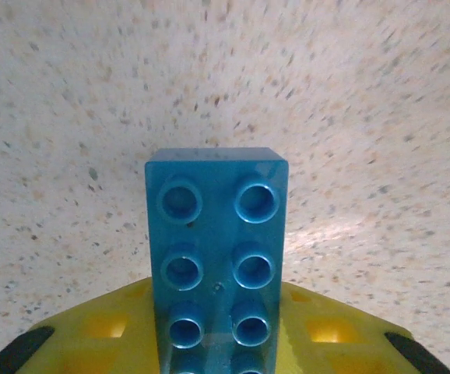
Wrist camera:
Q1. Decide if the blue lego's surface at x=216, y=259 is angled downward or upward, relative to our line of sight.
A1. Down

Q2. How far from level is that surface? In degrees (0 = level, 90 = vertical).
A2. 4°

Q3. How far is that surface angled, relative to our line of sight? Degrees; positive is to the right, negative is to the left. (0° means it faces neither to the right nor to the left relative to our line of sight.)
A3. 2

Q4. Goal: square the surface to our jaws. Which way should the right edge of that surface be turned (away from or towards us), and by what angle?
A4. Turn it towards us by 2°

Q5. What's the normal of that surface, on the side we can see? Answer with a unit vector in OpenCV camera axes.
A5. (0.06, 0.28, -0.96)

